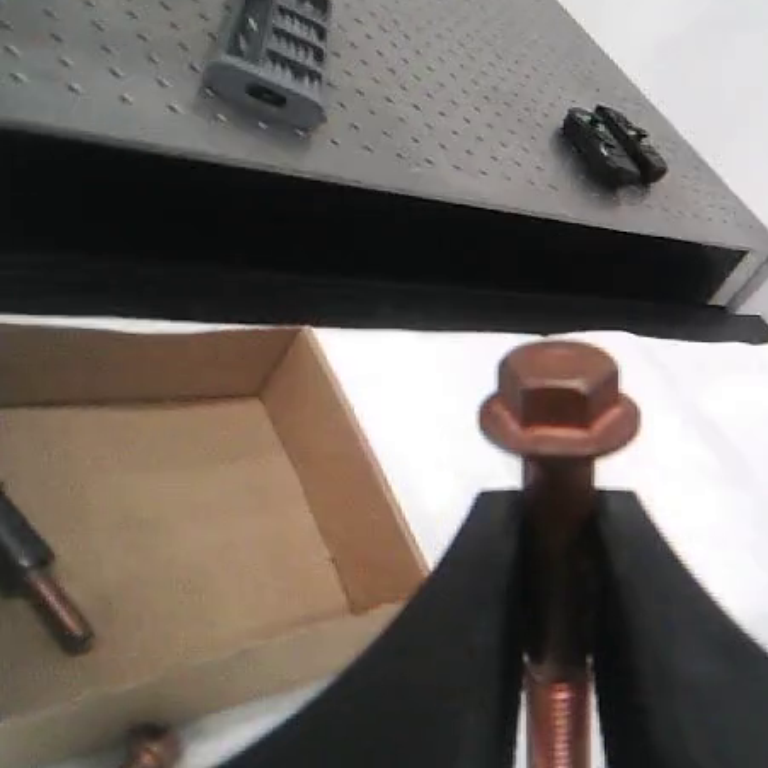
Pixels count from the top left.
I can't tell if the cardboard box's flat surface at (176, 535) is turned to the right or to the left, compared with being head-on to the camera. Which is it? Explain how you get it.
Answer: Normal (right, down, forward): [0.41, -0.67, -0.62]
Result: Right
